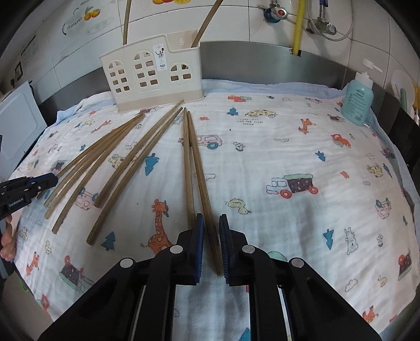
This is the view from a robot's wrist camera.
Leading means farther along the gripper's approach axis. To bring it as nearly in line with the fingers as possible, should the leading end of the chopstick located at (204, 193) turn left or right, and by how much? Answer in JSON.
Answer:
{"turn": "right", "degrees": 13}
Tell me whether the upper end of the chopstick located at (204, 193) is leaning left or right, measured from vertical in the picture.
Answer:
Left
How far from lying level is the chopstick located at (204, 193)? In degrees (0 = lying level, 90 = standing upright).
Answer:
0°
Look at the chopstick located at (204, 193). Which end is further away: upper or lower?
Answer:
Upper
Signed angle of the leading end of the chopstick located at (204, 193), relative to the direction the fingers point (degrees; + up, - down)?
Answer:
35
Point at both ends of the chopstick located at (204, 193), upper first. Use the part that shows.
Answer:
(188, 111) and (221, 275)
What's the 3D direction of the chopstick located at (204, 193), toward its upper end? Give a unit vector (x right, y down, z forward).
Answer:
(-0.18, -0.72, 0.67)
